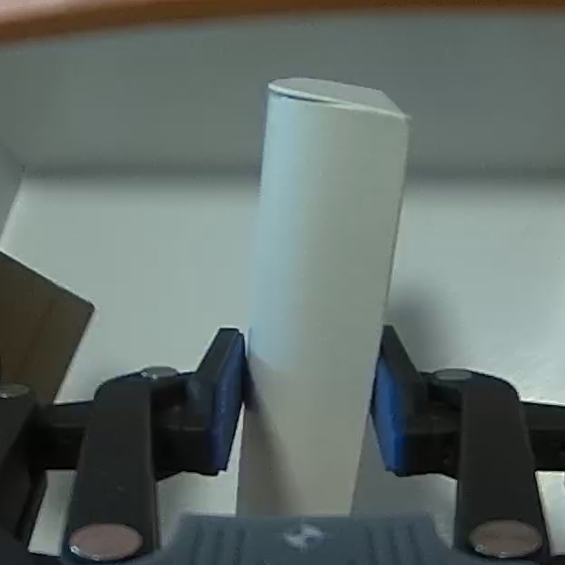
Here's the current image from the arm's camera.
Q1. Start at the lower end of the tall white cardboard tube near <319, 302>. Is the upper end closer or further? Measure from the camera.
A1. Closer

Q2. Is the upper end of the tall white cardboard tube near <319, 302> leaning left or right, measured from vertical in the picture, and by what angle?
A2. 6° right

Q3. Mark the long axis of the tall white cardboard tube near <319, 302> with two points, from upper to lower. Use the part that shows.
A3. <342, 82> and <294, 520>

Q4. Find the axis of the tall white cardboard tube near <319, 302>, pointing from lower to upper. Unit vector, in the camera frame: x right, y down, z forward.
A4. (0.09, -0.96, -0.25)

